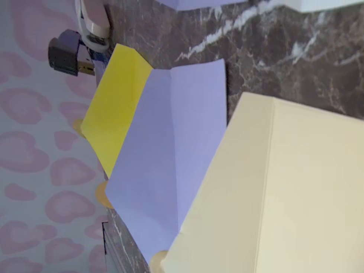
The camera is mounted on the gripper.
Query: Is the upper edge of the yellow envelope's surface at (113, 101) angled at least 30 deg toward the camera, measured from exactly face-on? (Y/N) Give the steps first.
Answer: Normal (right, down, forward): [-0.39, 0.27, -0.88]
Result: N
